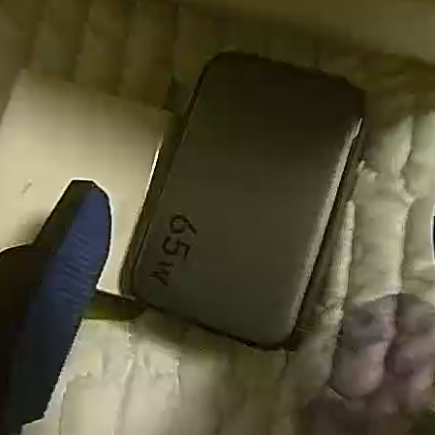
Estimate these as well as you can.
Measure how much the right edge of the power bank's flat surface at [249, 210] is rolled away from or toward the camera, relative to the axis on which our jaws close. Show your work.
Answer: Normal (right, down, forward): x=-0.21, y=-0.07, z=-0.98
Line between the fingertips: x=1.00, y=0.02, z=-0.09
Result: 7° toward the camera.
